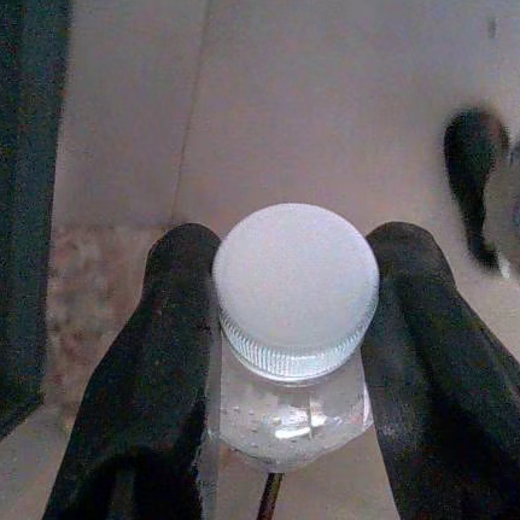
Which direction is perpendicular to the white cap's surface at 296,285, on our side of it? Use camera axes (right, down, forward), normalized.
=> [-0.02, -0.48, -0.88]
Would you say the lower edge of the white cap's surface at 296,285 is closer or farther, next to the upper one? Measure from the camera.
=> closer
